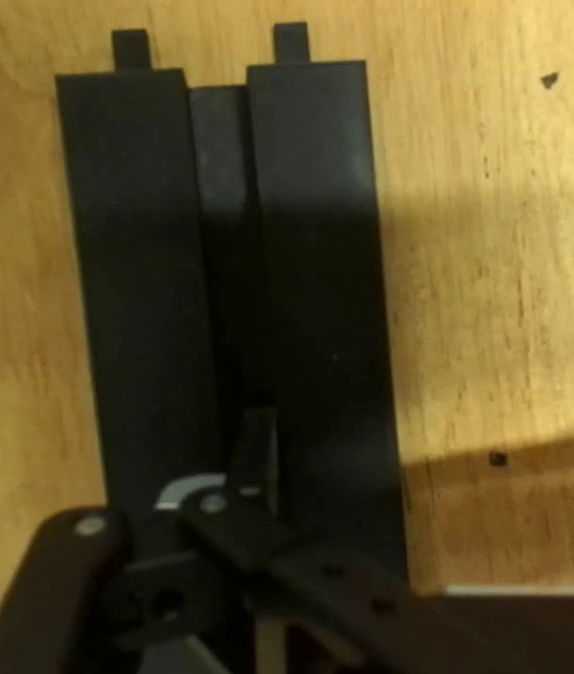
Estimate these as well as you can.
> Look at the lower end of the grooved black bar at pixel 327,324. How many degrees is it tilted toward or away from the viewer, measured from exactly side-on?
4° away
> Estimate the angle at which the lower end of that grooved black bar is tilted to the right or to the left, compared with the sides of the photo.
5° right
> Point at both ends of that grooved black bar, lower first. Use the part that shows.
349,582 and 305,61
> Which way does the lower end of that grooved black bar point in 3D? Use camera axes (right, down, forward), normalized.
x=0.09, y=0.99, z=0.07
